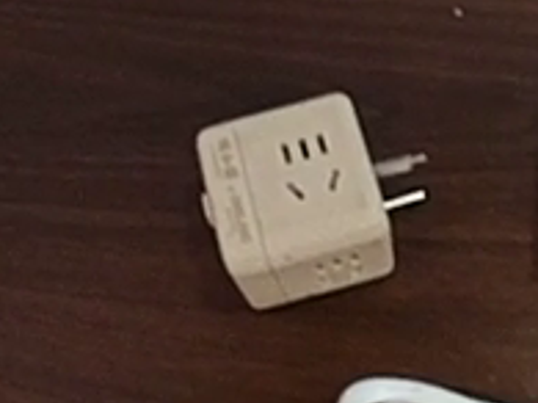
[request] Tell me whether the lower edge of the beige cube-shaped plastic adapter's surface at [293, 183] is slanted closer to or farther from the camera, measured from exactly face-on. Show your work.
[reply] Normal (right, down, forward): (-0.14, -0.36, -0.92)
Result: closer to the camera
